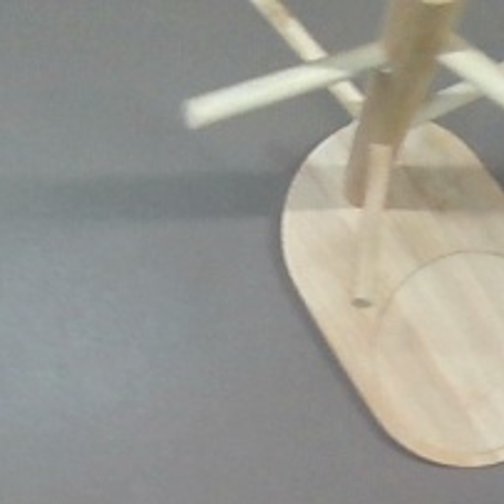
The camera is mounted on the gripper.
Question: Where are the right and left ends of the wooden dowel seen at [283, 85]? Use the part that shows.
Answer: [385, 53] and [184, 117]

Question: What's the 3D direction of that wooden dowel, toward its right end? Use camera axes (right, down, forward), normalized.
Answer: [0.87, -0.31, 0.38]

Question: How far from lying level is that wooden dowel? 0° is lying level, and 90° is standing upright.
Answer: 20°

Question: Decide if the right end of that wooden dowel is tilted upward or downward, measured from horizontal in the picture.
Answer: up

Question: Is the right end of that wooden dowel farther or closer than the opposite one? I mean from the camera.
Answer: farther

